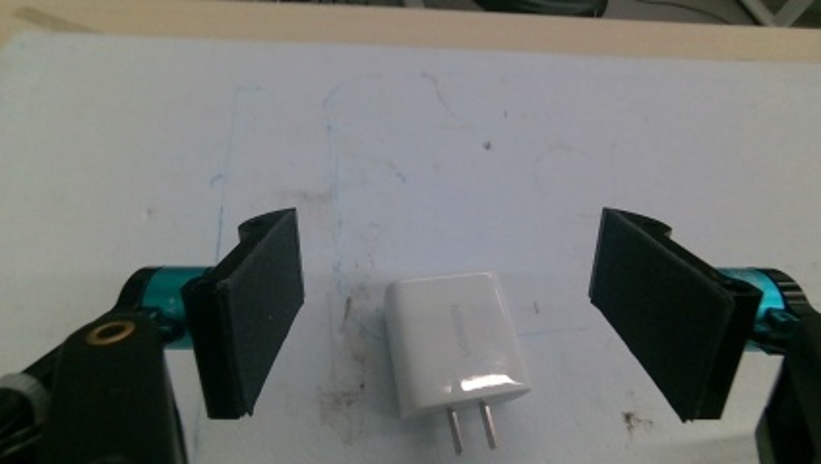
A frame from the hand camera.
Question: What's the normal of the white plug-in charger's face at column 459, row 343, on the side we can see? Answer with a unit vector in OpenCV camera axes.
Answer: (0.10, -0.51, -0.85)

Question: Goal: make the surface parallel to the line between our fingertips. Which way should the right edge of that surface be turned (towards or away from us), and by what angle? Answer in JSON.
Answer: {"turn": "towards", "degrees": 6}

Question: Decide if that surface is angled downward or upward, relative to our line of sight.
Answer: Up

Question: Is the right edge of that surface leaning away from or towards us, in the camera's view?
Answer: Away

